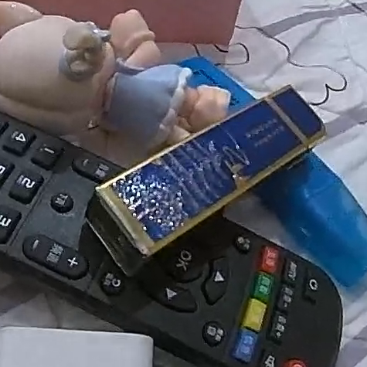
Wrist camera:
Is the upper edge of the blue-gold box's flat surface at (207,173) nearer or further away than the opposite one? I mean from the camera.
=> Further away.
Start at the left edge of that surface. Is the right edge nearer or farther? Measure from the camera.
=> Farther.
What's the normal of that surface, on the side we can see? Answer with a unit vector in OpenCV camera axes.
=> (0.35, -0.49, -0.80)
